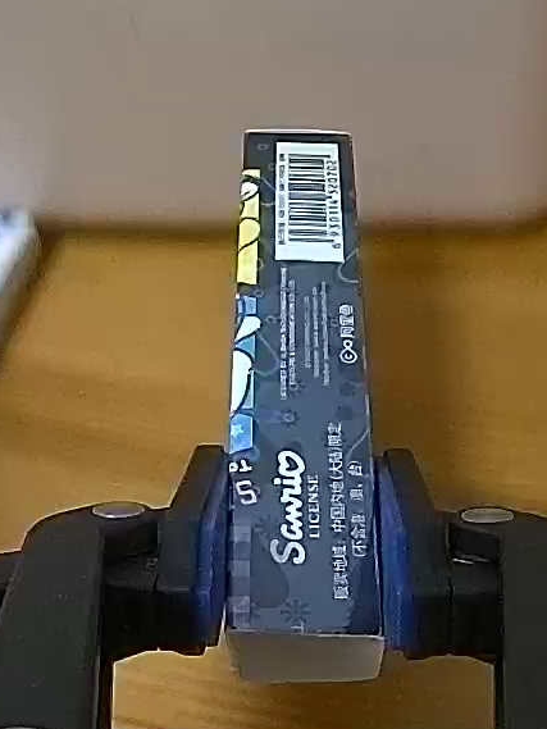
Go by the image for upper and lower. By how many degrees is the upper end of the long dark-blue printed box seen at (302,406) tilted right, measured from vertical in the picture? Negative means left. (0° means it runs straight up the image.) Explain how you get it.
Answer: Ends: upper (294,129); lower (310,681)
Result: -2
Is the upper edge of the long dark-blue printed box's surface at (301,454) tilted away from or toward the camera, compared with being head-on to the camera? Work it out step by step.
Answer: Normal (right, down, forward): (-0.01, -0.63, -0.78)
Result: away from the camera
